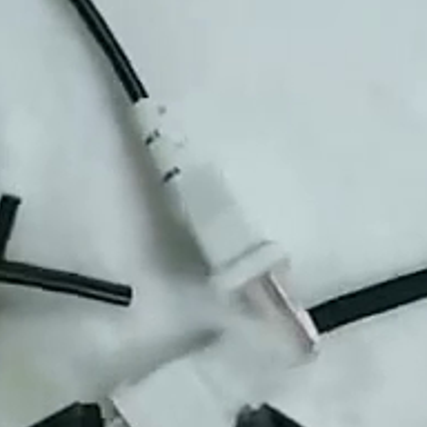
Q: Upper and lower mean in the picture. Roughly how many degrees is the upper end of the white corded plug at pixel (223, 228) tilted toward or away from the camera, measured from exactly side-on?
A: Away by 1 deg
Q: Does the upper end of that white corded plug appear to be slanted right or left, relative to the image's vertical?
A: Left
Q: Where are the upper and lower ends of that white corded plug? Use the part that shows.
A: (132, 106) and (315, 349)
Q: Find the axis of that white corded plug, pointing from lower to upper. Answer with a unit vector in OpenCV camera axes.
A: [-0.60, -0.80, 0.03]
